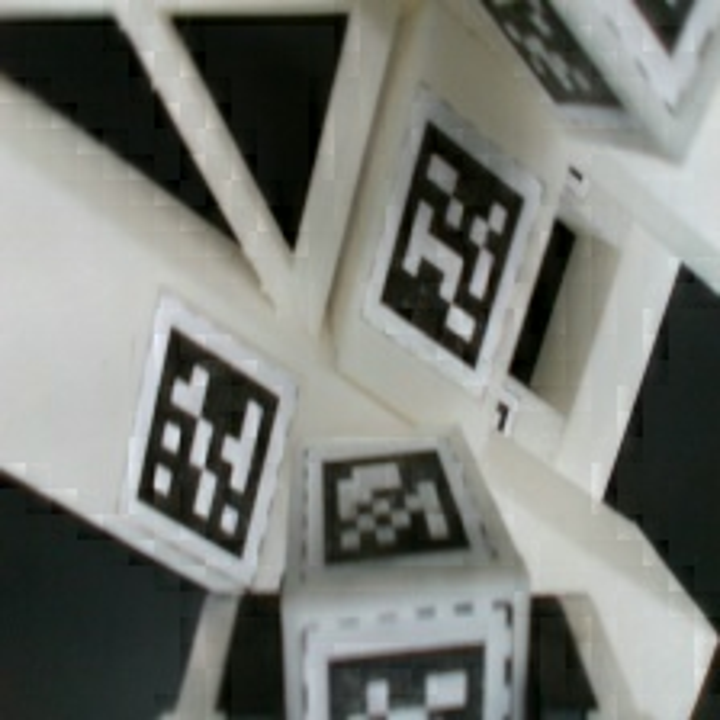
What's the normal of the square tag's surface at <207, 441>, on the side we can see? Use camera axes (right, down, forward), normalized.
(0.11, 0.28, -0.95)

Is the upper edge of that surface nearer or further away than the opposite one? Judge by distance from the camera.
Nearer.

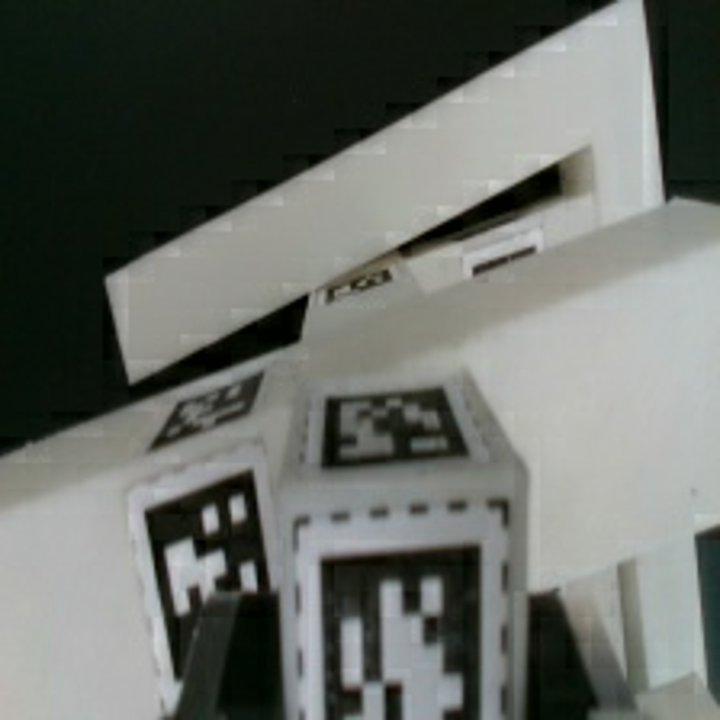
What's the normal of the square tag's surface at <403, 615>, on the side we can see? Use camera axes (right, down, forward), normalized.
(0.03, 0.21, -0.98)

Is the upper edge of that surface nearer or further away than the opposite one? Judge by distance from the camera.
Nearer.

